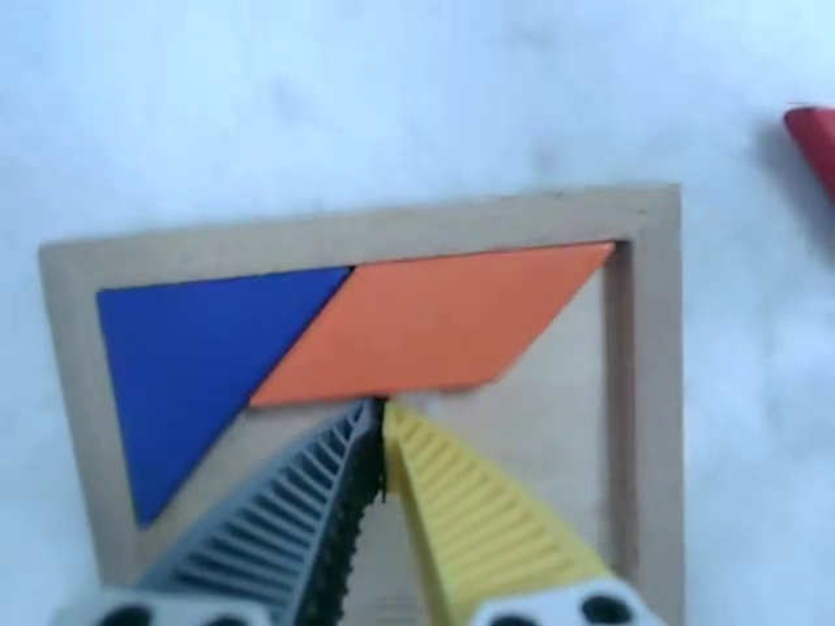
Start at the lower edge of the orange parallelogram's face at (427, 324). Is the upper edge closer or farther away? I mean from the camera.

closer

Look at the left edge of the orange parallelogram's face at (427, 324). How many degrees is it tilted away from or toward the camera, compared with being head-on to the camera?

toward by 1°

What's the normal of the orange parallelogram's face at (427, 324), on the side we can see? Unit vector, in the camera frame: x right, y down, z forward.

x=0.01, y=0.14, z=-0.99

